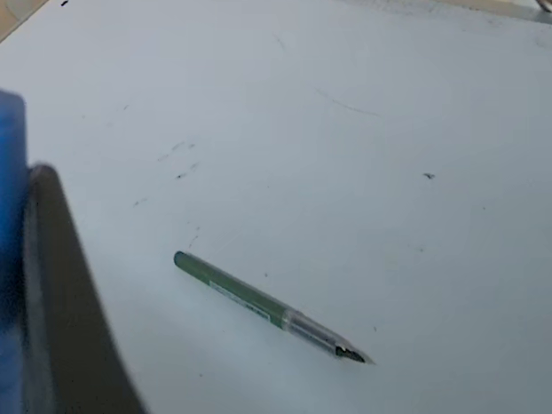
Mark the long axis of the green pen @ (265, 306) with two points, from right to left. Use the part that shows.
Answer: (371, 364) and (174, 256)
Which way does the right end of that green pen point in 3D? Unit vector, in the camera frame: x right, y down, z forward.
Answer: x=0.88, y=0.26, z=-0.39
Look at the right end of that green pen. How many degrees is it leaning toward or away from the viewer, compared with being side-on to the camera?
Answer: 23 degrees toward
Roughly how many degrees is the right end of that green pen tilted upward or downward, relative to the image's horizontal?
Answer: 29 degrees down
